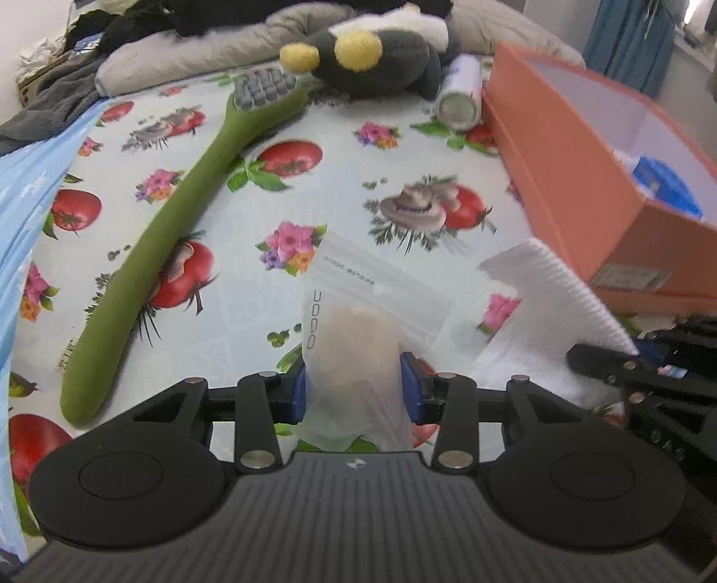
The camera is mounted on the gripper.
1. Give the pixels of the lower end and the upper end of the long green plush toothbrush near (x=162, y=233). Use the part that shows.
(x=73, y=427) and (x=296, y=67)
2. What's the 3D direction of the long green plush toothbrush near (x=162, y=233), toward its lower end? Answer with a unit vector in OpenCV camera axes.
x=-0.18, y=0.83, z=-0.53
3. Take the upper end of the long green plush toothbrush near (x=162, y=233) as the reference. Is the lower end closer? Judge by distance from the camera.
Yes.
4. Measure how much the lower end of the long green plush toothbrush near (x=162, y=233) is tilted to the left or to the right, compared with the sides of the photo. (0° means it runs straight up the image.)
32 degrees to the left.
